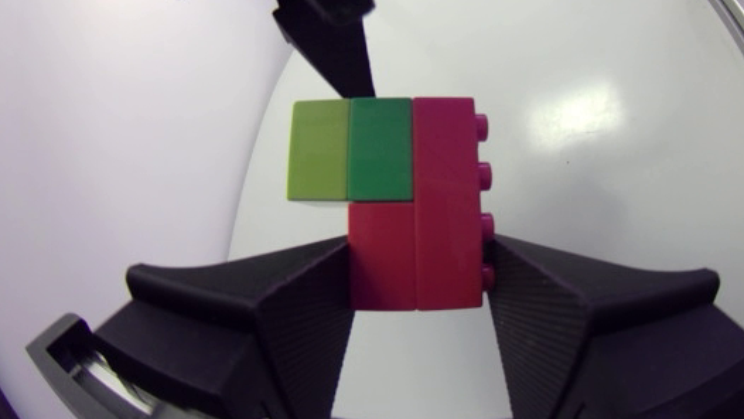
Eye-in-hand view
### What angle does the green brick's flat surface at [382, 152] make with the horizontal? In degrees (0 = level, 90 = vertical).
45°

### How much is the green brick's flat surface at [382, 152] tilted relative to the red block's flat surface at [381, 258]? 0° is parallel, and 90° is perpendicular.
6°

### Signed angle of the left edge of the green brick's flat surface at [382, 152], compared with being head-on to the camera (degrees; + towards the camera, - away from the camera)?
-4

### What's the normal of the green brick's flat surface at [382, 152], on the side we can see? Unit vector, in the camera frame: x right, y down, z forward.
[-0.09, -0.04, -0.99]

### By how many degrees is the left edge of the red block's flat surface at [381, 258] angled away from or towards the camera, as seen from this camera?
Away by 10°

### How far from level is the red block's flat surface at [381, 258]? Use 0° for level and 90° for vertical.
40°

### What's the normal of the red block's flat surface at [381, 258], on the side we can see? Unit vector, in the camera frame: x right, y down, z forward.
[-0.19, -0.02, -0.98]

